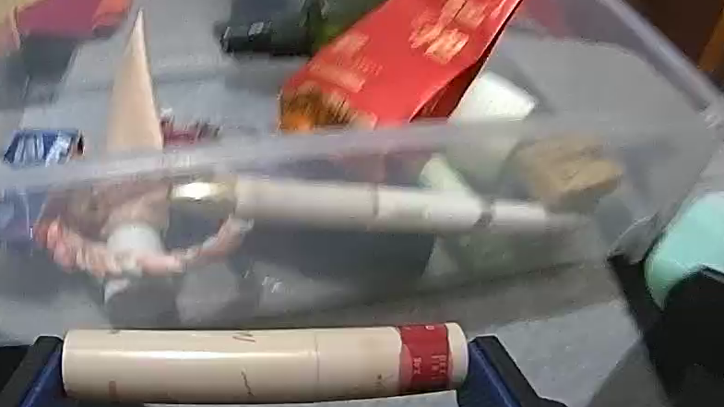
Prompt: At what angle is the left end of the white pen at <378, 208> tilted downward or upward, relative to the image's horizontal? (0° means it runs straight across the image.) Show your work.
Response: Ends: left <170, 193>; right <585, 223>
Result: Up by 4 degrees

